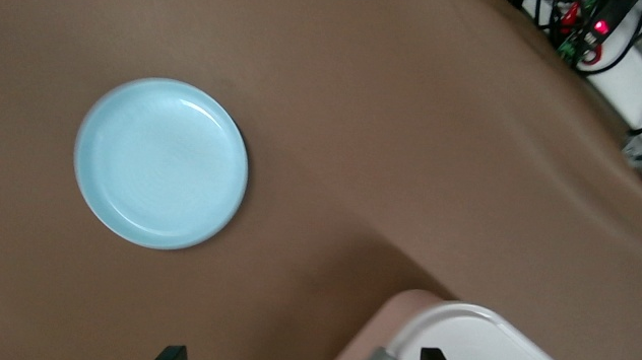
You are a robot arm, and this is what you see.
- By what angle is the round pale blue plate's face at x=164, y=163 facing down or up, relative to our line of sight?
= Up by 2 deg
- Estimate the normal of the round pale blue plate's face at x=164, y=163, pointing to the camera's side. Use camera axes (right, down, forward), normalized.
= x=0.05, y=0.00, z=-1.00
